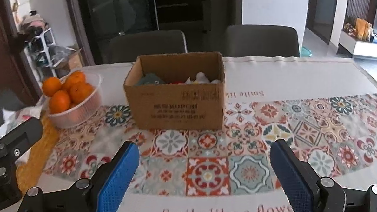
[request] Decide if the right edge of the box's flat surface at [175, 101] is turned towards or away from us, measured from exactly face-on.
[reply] towards
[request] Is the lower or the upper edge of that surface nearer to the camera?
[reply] upper
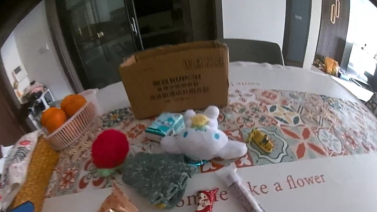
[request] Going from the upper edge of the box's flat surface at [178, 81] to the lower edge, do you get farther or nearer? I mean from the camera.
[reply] farther
